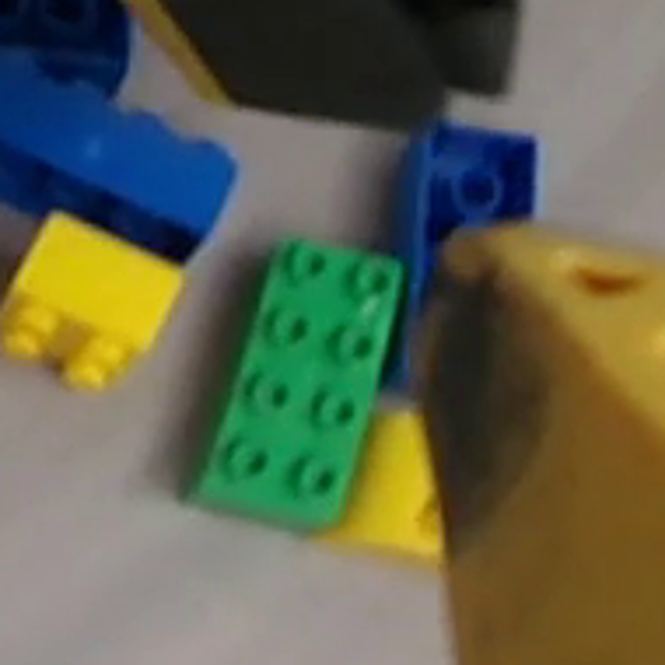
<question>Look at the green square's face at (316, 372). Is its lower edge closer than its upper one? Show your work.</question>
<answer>Normal (right, down, forward): (0.31, -0.29, -0.90)
Result: yes</answer>
